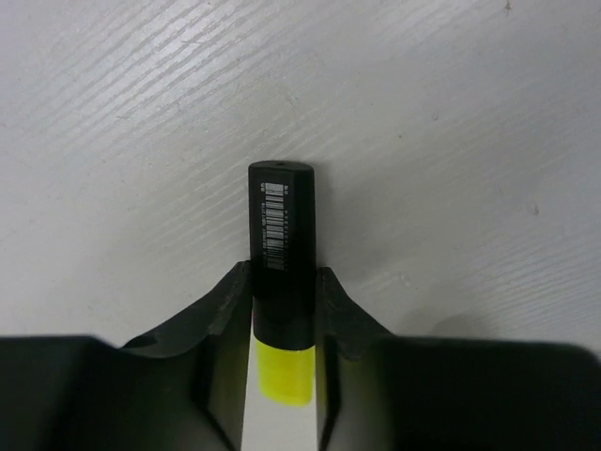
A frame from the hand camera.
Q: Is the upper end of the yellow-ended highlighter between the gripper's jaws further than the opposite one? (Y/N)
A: N
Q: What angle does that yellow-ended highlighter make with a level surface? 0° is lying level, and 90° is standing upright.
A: 2 degrees
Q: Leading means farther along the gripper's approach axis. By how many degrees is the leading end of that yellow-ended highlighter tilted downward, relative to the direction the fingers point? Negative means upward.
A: -63
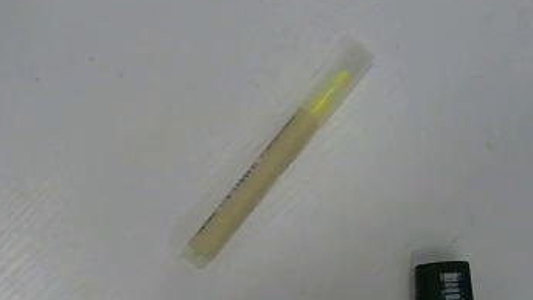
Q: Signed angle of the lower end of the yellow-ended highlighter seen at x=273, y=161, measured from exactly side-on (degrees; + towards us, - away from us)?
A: 20
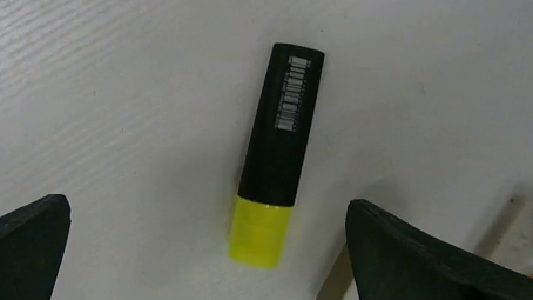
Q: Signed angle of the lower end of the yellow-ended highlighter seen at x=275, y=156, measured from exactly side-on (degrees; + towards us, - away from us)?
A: -9
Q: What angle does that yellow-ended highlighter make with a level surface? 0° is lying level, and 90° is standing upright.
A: 3 degrees
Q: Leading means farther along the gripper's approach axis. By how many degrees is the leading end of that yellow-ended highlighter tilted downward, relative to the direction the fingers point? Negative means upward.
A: -50
